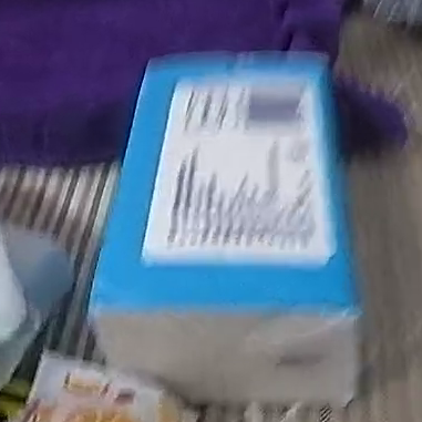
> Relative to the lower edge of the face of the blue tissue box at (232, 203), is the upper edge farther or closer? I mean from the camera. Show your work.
Normal (right, down, forward): (-0.05, -0.74, -0.67)
Result: Farther.
